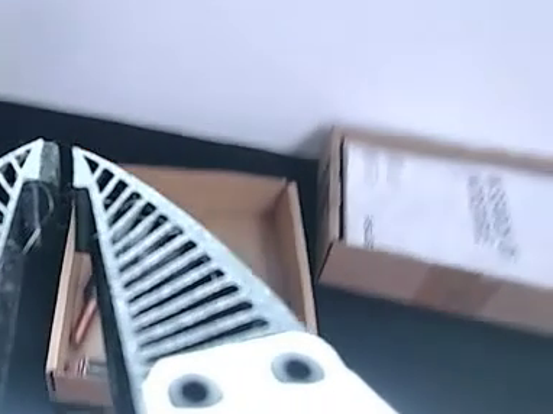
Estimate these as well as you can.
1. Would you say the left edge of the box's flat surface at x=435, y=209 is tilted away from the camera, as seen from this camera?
no
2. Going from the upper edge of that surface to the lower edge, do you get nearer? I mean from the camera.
yes
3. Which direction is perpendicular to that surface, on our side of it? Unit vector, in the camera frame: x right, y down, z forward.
(0.16, -0.62, -0.77)
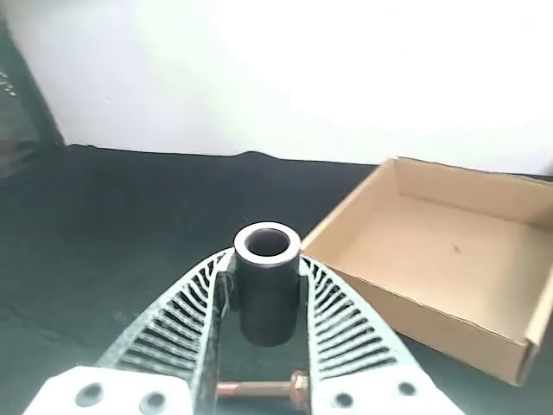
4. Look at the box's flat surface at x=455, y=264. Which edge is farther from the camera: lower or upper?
upper
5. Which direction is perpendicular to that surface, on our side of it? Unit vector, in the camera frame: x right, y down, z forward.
(-0.20, -0.79, -0.58)
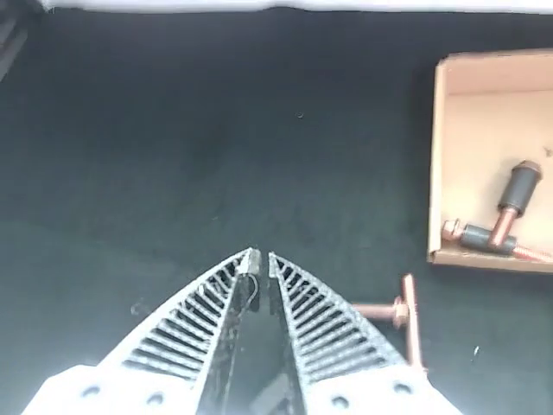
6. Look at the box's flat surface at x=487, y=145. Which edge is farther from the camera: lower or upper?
upper
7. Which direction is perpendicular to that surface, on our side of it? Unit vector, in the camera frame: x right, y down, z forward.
(-0.32, -0.30, -0.90)
